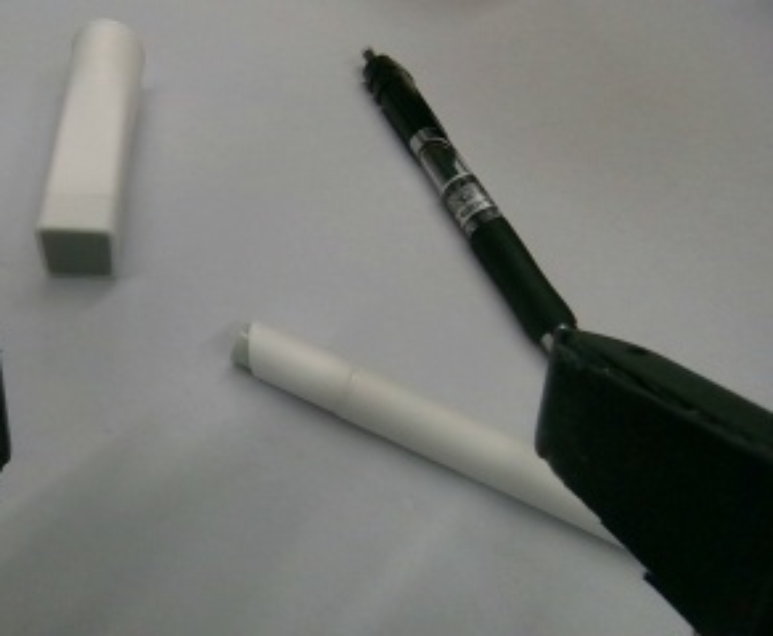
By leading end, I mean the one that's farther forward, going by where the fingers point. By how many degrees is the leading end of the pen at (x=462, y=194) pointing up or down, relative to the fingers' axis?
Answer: 39 deg up
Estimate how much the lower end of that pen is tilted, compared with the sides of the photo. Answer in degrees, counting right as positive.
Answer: 34
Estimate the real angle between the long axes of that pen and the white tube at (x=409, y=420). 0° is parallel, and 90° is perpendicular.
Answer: 51 deg
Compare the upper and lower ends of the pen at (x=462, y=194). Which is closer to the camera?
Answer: the lower end
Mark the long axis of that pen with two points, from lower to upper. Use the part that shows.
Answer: (x=560, y=343) and (x=366, y=51)
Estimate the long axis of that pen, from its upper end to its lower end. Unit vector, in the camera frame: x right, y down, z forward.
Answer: [0.39, 0.82, -0.42]
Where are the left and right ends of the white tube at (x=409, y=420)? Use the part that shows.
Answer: (x=238, y=339) and (x=627, y=524)
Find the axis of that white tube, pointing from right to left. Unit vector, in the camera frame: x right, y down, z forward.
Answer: [-0.89, -0.43, -0.15]
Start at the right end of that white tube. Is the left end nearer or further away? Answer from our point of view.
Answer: nearer
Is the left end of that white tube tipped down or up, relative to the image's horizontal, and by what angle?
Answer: 26 deg up
